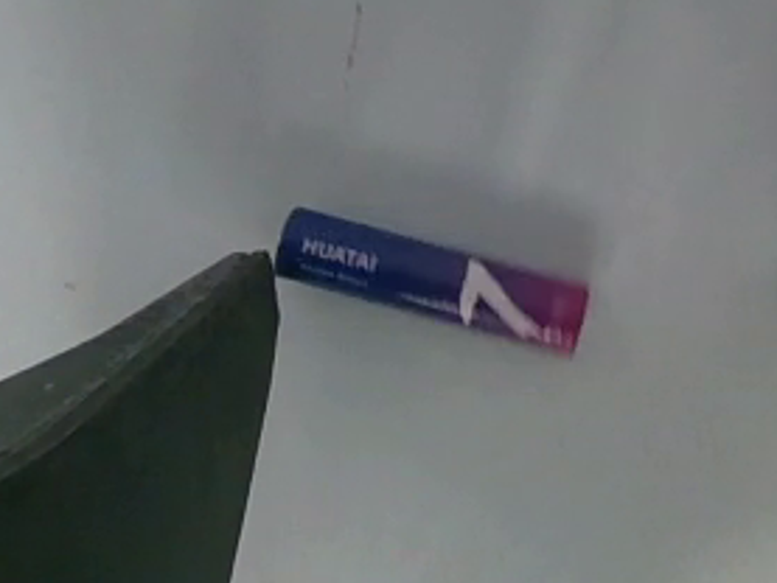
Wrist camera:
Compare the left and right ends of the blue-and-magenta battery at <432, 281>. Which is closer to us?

right

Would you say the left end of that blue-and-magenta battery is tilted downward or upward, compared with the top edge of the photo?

up

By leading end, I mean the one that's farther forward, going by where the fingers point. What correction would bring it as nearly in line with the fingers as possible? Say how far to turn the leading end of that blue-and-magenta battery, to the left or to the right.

turn it 74° right

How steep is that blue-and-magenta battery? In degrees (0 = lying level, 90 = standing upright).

3°

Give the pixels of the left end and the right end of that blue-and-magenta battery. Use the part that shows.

<280, 235> and <582, 325>

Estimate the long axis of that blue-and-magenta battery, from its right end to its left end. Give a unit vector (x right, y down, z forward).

(-0.94, -0.29, 0.19)

